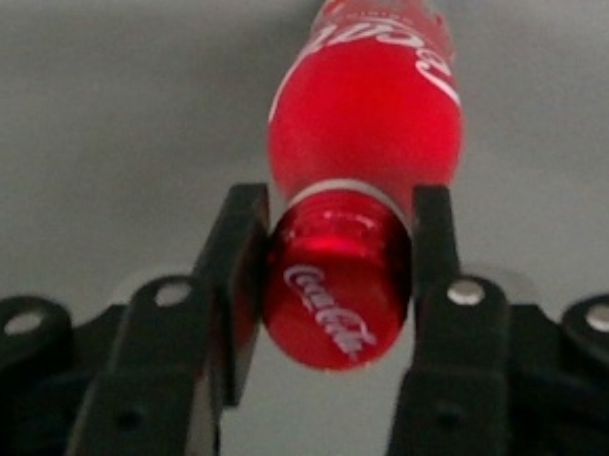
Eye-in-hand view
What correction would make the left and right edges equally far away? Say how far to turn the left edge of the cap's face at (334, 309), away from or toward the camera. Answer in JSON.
{"turn": "toward", "degrees": 6}
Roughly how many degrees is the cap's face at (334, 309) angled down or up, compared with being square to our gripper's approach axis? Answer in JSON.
{"direction": "down", "degrees": 2}
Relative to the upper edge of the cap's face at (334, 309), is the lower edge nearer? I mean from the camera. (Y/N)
N
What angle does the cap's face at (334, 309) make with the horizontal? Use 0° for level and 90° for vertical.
1 degree
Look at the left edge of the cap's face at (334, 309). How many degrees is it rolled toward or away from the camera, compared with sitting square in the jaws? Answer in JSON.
{"direction": "away", "degrees": 2}
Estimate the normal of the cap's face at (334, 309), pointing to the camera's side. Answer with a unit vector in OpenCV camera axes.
[-0.12, 0.47, -0.88]
